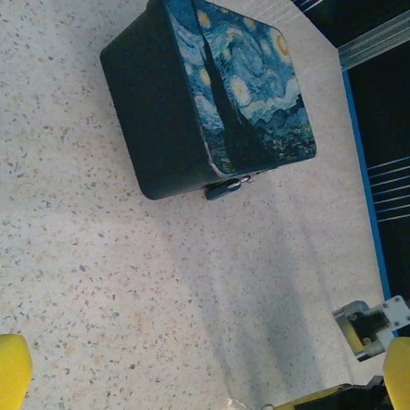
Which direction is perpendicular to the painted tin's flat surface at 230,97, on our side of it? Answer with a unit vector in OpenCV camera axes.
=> [0.73, -0.22, -0.64]
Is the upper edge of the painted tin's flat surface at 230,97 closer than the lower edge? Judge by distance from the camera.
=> no
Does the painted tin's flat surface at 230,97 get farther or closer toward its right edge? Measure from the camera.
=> farther
